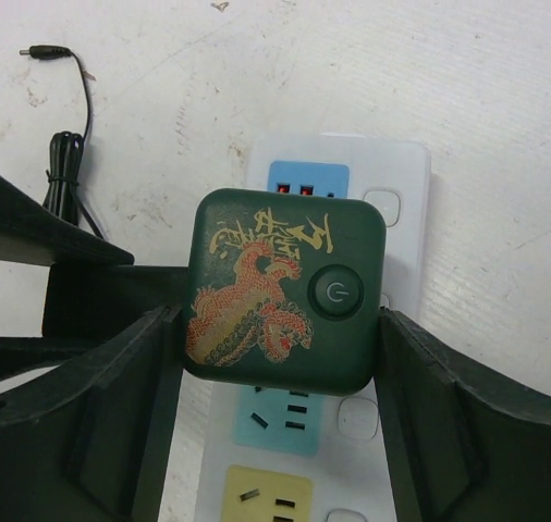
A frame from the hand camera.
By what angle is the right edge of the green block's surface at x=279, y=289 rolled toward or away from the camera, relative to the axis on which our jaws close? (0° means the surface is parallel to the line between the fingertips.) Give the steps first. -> Normal (right, down, forward): [-0.10, -0.15, -0.98]
Line between the fingertips: [1.00, 0.00, -0.02]
Result: toward by 4°
